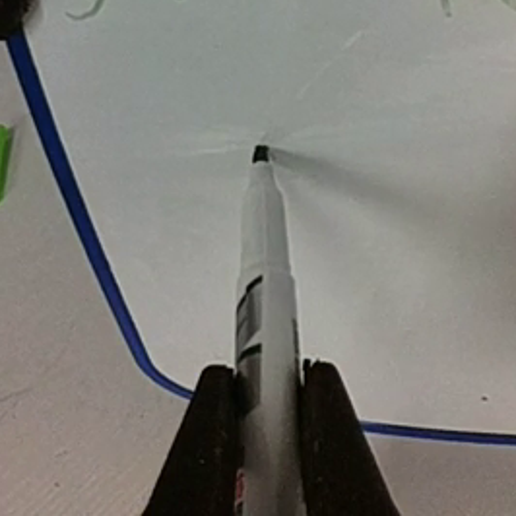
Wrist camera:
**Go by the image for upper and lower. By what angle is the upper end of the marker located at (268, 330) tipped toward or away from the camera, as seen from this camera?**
46 degrees away.

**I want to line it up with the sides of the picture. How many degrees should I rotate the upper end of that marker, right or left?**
Turn it 1 degree right.

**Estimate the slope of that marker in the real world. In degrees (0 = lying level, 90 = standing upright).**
23 degrees.

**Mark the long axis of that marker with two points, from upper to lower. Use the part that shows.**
(264, 146) and (271, 515)

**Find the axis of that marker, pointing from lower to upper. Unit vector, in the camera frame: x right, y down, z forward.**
[0.00, -0.66, 0.75]

